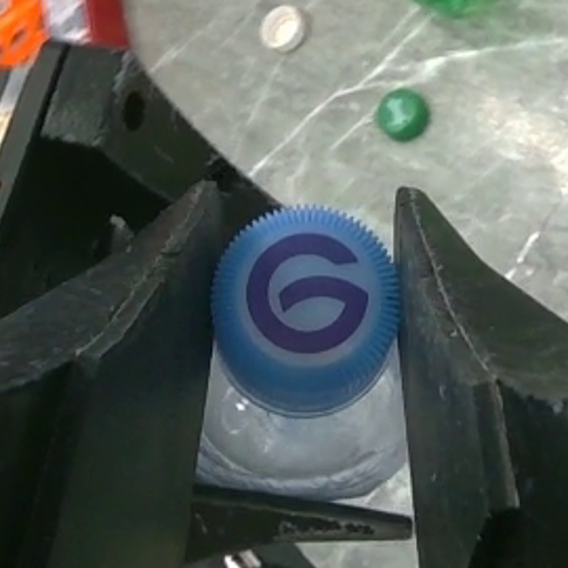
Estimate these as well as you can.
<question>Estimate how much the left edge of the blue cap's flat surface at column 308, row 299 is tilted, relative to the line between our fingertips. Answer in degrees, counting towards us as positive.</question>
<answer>2</answer>
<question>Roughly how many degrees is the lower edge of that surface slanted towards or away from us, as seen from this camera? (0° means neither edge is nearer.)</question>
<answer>Towards by 2°</answer>
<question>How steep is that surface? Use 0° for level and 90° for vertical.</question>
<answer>33°</answer>
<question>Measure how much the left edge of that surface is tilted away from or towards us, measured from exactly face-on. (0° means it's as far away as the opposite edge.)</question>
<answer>Away by 1°</answer>
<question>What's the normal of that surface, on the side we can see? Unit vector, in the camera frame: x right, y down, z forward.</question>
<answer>x=-0.04, y=-0.06, z=-1.00</answer>
